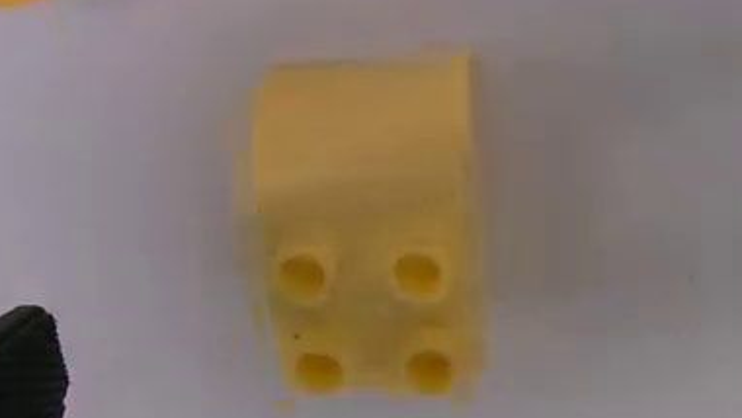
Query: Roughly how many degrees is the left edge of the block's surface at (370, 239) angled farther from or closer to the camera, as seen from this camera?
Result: Farther by 3 degrees.
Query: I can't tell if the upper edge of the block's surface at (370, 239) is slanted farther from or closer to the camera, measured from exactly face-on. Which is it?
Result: Closer.
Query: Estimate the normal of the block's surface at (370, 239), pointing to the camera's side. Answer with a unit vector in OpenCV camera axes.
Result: x=-0.05, y=0.41, z=-0.91
